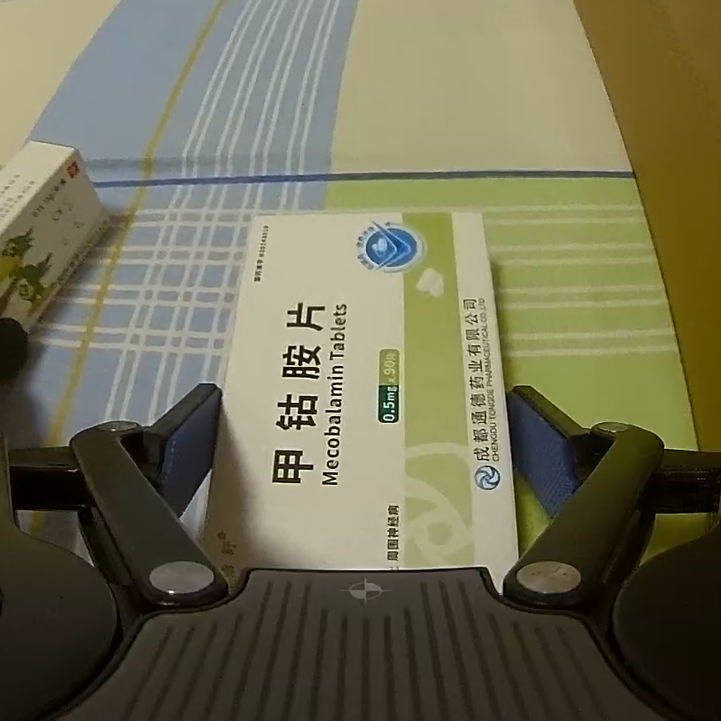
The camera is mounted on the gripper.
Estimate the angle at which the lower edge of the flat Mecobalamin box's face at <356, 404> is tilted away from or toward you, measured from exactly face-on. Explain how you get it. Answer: Normal (right, down, forward): x=-0.06, y=-0.47, z=-0.88
Result: 24° toward
